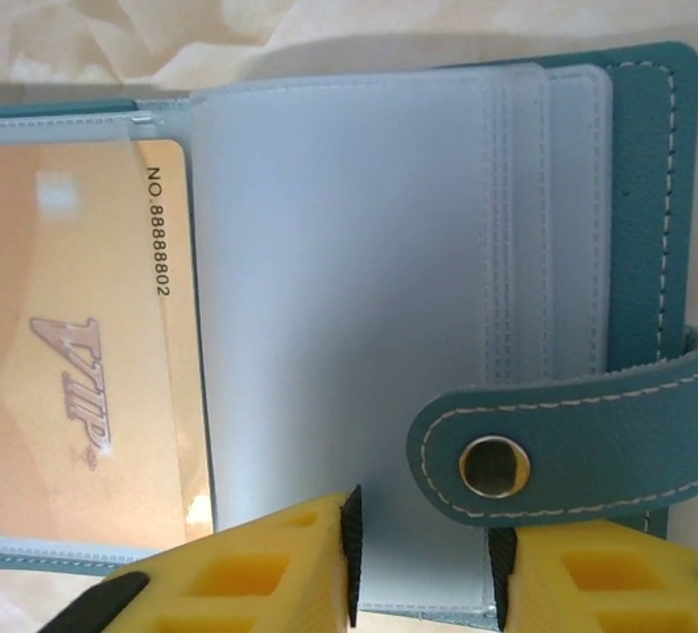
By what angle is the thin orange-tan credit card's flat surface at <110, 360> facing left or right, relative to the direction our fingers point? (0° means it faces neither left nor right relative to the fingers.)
13 deg left

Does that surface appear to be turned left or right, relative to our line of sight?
left

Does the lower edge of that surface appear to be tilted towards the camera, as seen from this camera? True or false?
false

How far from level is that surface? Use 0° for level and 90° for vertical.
4 deg

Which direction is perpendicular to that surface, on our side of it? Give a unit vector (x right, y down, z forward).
[-0.34, 0.16, -0.93]

